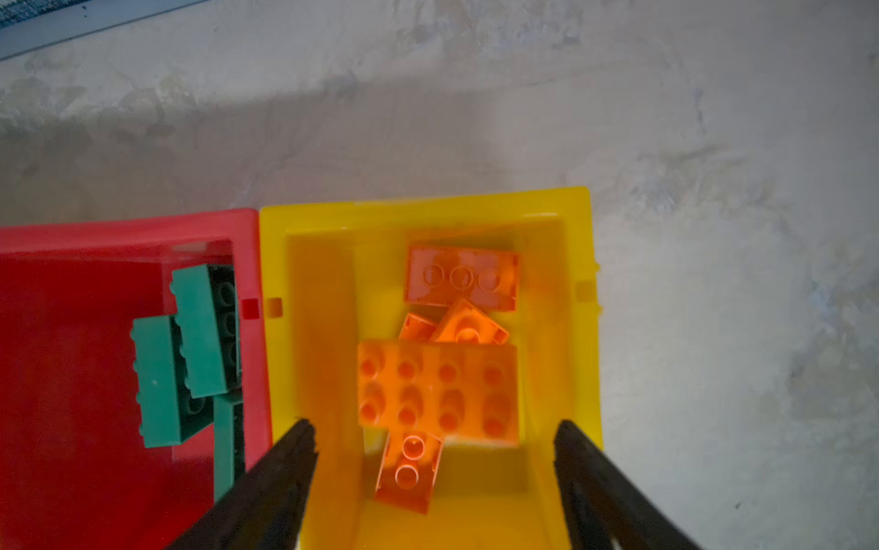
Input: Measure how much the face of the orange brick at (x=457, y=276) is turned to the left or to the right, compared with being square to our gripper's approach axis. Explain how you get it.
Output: Normal (right, down, forward): [-0.02, 0.01, -1.00]
Fingers: [-0.03, -0.46, 0.89]
Result: Left by 3 degrees.
